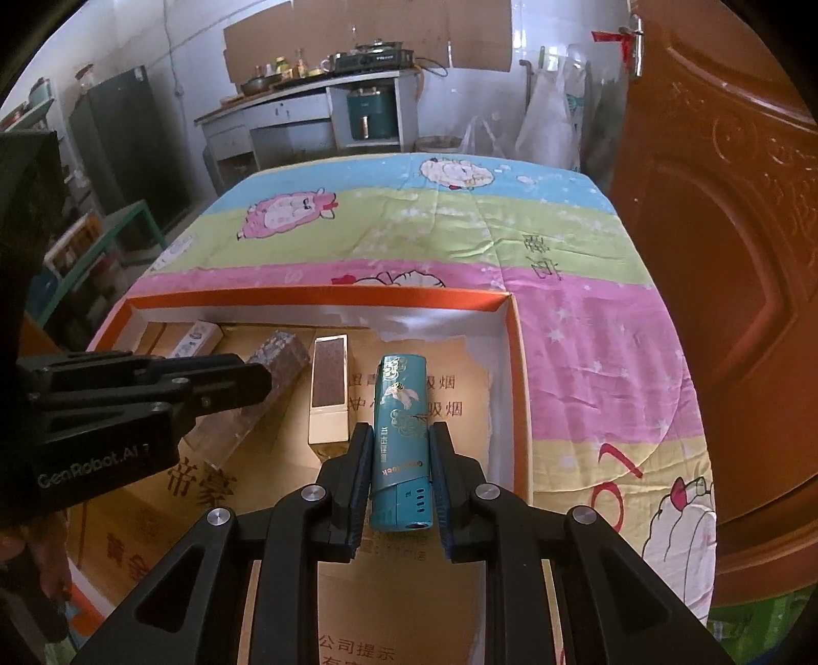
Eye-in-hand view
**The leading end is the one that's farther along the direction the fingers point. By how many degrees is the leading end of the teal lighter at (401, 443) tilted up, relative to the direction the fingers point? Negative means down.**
37

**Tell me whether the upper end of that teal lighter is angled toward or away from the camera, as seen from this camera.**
Away from the camera

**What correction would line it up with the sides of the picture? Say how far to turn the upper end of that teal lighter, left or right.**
Turn it left by 2 deg

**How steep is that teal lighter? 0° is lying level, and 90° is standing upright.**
2 deg

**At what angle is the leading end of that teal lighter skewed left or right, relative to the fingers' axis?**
Right by 2 deg

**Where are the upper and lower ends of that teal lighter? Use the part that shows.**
(404, 354) and (397, 531)

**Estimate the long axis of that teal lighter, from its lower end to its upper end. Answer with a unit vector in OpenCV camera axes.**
x=0.02, y=-0.74, z=0.67

